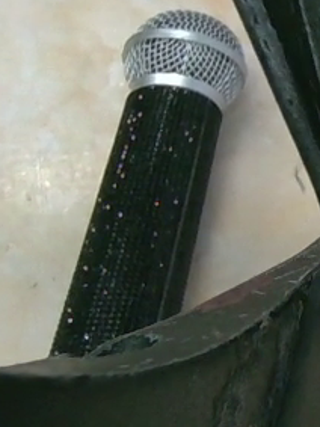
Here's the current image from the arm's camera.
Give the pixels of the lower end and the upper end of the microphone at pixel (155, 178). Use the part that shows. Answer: (118, 357) and (190, 11)
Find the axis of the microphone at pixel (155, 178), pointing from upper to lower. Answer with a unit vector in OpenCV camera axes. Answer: (-0.14, 0.94, -0.30)
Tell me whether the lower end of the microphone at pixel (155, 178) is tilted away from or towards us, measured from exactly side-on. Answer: Towards
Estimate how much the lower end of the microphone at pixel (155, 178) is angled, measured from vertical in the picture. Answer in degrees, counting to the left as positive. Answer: 12
